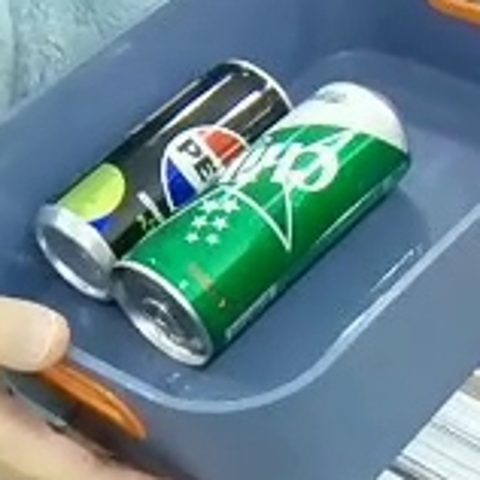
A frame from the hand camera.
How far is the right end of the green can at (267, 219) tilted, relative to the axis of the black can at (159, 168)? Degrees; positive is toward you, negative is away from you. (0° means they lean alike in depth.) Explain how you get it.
Ends: right (391, 106); left (146, 337)
Axis, left to right (right, down, forward): (0.64, -0.63, 0.44)
Other ends: right (268, 73); left (54, 267)
Other axis, left to right: (0.65, -0.65, 0.38)
Result: -4
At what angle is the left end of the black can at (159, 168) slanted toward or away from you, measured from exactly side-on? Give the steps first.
Ends: left (54, 267); right (268, 73)
Axis, right to left (right, down, forward): (-0.65, 0.65, -0.38)
Result: Toward by 23°.
